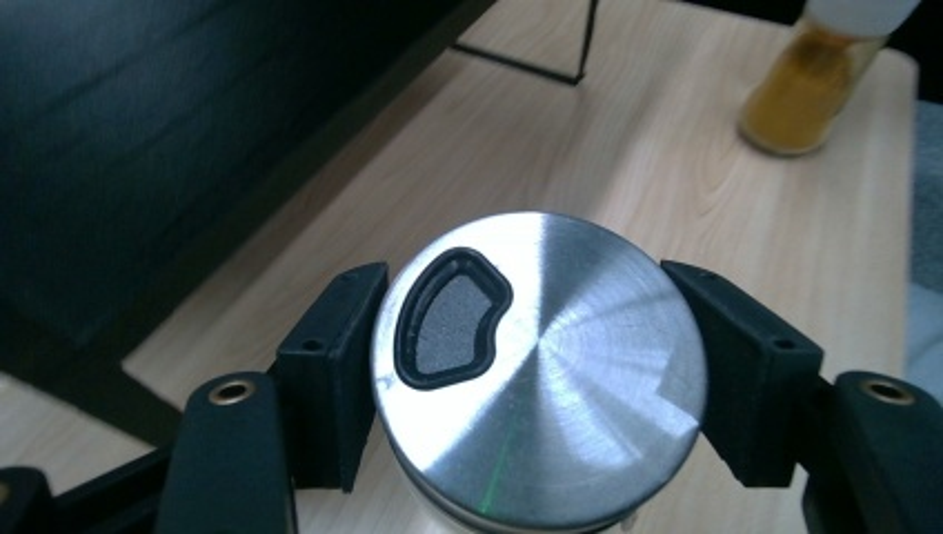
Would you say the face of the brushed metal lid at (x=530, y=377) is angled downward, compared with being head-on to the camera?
no
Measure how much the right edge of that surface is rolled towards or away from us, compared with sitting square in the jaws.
0°
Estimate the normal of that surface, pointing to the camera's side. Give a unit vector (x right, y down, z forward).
(0.00, -0.55, -0.83)
